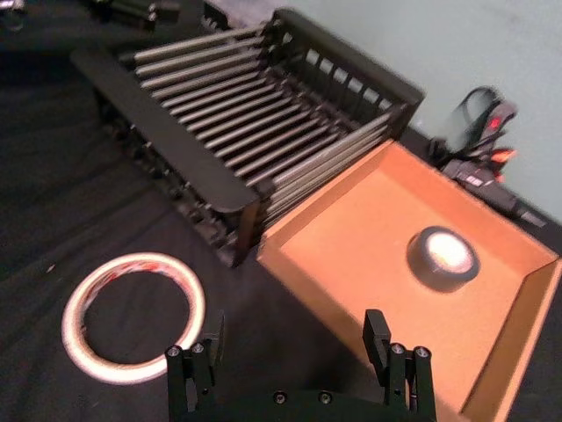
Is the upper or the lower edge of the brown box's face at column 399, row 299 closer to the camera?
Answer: Lower.
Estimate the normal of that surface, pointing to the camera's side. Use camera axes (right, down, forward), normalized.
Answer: (0.18, -0.62, -0.76)
